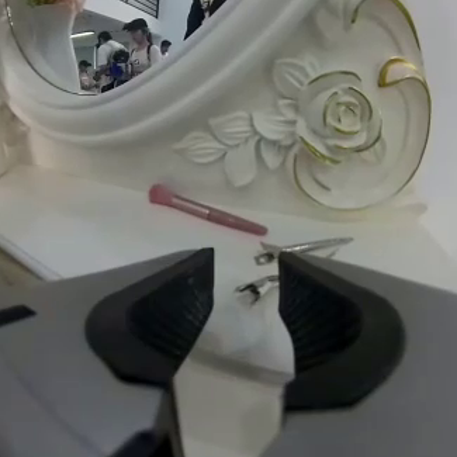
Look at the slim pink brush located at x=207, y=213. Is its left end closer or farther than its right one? Farther.
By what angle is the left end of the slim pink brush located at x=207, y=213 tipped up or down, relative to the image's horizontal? Up by 20°.
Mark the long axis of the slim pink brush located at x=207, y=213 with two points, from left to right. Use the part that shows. x=148, y=191 and x=266, y=233
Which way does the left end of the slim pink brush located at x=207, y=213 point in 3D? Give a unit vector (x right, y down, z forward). (-0.90, -0.32, 0.29)
